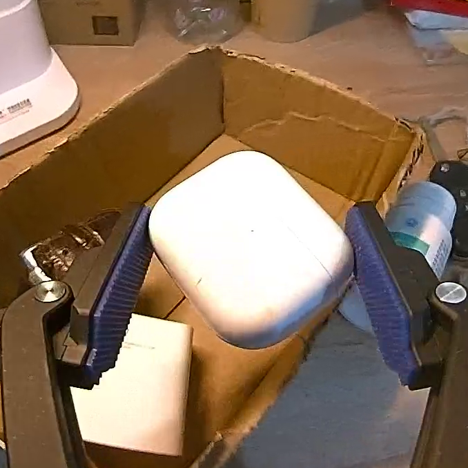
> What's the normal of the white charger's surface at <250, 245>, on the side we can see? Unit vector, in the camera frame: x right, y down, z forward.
x=-0.03, y=-0.41, z=-0.91
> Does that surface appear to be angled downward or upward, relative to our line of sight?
up
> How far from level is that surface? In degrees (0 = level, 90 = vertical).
6 deg
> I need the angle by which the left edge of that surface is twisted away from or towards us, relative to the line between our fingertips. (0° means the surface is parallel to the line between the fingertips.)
0 deg
